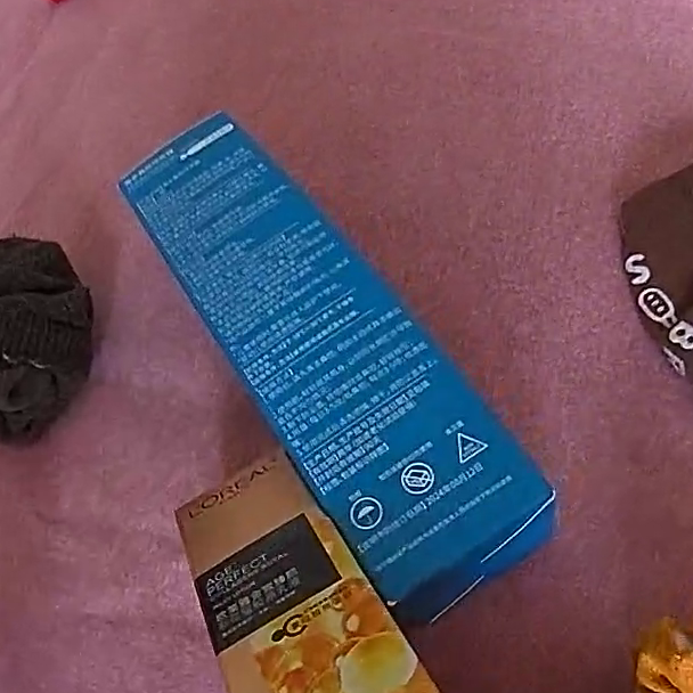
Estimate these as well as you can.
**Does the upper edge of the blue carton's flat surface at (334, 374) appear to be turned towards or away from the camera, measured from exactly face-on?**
away from the camera

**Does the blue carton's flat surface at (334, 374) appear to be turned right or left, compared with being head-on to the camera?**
left

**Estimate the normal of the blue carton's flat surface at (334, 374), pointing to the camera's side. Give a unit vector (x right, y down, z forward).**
[-0.25, -0.47, -0.84]

